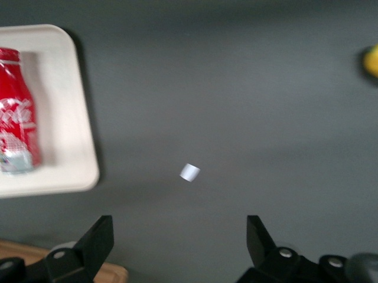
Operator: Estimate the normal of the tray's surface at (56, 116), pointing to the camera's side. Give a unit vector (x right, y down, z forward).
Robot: x=0.04, y=0.20, z=-0.98
